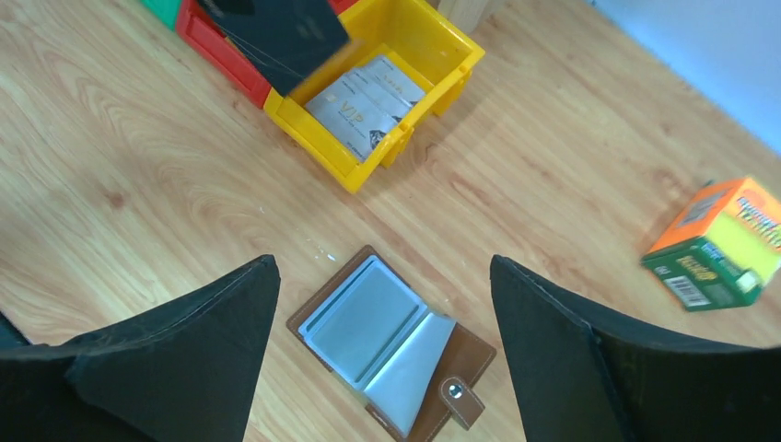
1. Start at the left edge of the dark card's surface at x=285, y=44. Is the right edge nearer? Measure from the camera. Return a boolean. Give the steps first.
Normal (right, down, forward): x=0.50, y=0.51, z=-0.70
Result: False
